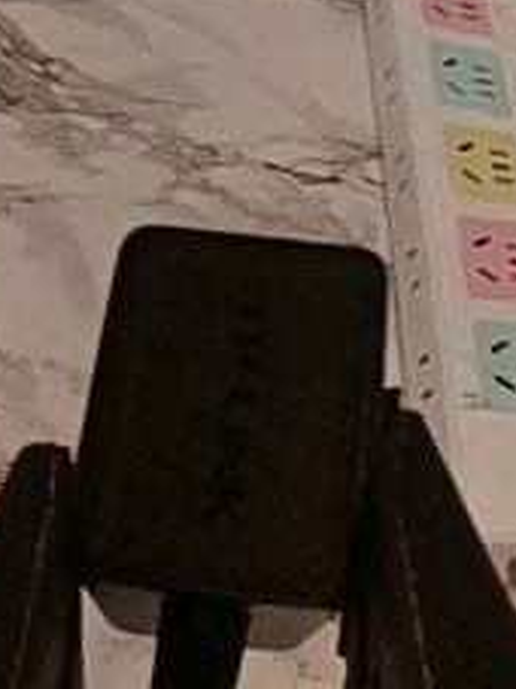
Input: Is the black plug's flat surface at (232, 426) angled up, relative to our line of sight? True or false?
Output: true
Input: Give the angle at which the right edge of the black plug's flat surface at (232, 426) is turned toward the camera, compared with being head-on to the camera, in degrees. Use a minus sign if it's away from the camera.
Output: 1
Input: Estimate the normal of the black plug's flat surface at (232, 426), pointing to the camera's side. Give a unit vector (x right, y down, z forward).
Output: (0.00, -0.35, -0.94)
